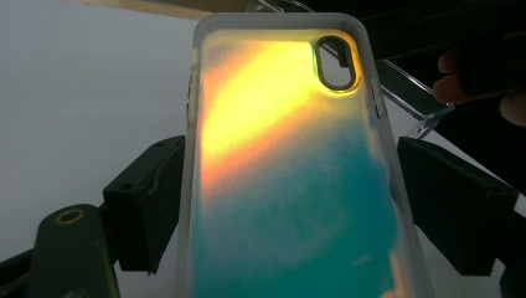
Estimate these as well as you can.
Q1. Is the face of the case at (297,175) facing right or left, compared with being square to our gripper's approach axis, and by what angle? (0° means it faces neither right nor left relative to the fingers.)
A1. right by 1°

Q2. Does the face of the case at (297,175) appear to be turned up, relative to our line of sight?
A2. yep

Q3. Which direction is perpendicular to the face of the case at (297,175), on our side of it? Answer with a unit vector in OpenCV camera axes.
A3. (0.01, -0.34, -0.94)

